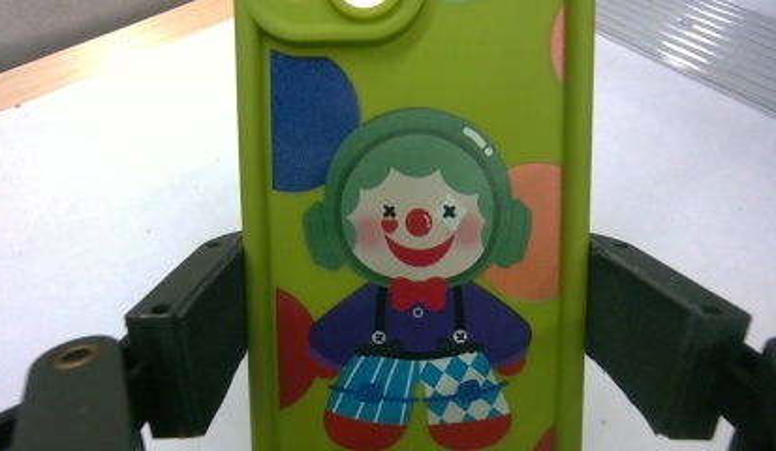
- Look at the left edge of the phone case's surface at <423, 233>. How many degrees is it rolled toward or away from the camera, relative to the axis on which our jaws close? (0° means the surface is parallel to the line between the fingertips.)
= 0 degrees
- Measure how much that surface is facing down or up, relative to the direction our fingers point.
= up by 12 degrees
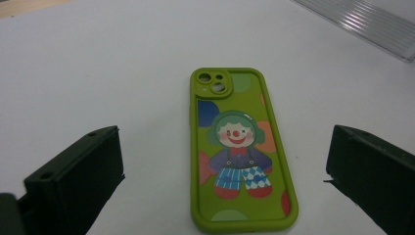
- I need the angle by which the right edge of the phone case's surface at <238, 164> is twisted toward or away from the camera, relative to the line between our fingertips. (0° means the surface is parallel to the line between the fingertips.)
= away by 3 degrees
